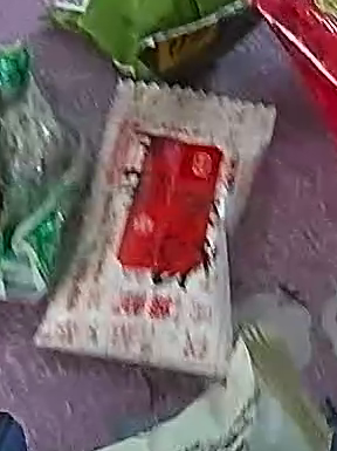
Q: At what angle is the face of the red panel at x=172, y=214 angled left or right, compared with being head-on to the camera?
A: Right by 1°.
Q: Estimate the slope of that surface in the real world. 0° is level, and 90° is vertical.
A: 3°.
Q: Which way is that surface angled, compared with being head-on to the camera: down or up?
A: Up.
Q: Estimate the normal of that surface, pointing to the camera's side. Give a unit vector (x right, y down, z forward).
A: x=0.00, y=-0.59, z=-0.81
